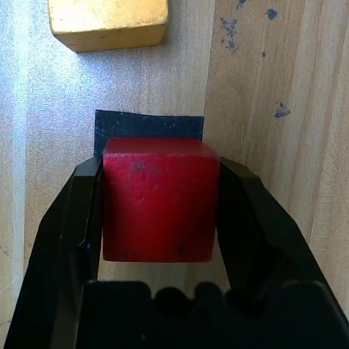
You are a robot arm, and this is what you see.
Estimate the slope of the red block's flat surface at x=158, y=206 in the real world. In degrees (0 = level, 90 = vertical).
3 degrees

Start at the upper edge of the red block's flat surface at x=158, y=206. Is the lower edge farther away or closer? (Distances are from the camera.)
Farther away

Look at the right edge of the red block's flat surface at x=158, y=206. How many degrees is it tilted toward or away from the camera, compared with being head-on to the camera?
Away by 6 degrees

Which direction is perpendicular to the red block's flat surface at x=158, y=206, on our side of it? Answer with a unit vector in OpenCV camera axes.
x=0.15, y=0.25, z=-0.96

